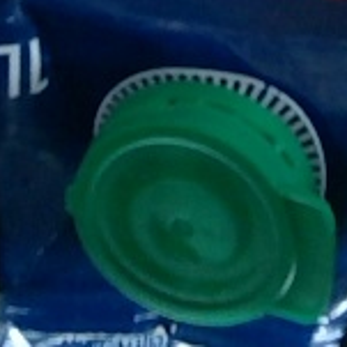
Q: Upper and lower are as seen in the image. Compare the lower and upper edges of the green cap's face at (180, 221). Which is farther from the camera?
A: Lower.
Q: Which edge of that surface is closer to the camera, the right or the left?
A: Right.
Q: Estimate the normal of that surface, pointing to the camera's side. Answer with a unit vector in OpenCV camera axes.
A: x=-0.27, y=0.59, z=-0.76
